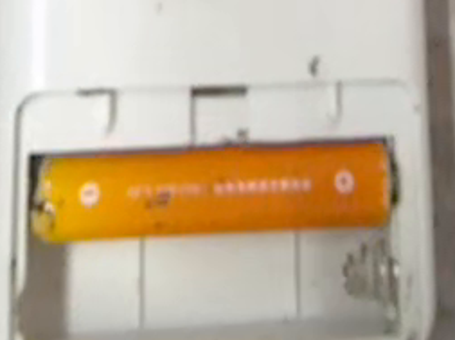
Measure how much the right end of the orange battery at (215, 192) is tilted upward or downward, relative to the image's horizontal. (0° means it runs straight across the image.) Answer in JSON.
{"direction": "up", "degrees": 3}
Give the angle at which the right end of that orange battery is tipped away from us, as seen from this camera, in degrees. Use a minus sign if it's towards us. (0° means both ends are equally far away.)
3
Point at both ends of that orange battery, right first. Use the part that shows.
(393, 181) and (31, 203)
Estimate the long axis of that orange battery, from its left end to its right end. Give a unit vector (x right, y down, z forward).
[1.00, -0.04, 0.06]
